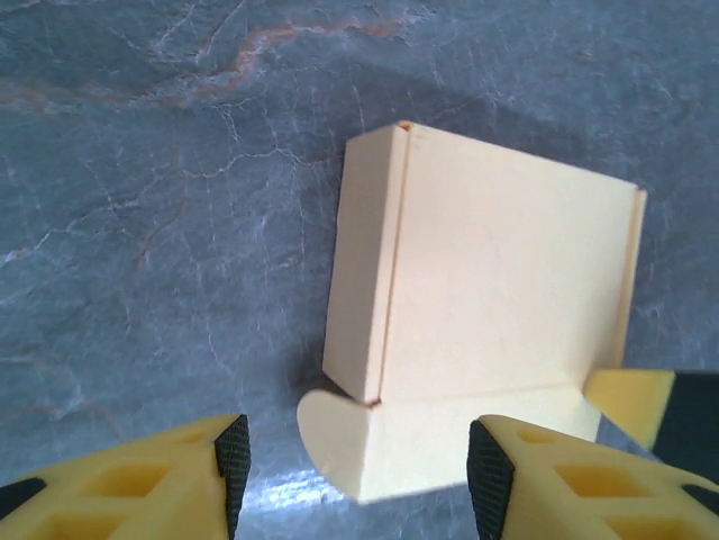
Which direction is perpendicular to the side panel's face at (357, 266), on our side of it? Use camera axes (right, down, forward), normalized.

(-0.88, -0.08, -0.46)

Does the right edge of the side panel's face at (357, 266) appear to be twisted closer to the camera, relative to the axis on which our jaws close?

yes

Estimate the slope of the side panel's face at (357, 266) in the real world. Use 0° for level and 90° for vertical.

89 degrees

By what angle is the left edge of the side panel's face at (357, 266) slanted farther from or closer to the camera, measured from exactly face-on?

farther from the camera by 63 degrees

